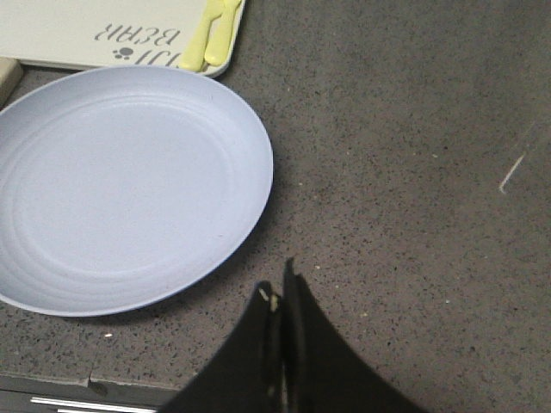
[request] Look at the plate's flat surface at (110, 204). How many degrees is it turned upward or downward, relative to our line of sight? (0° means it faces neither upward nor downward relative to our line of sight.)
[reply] upward by 36 degrees
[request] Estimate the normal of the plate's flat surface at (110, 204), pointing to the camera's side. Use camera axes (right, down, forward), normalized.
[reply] (0.02, -0.56, -0.83)
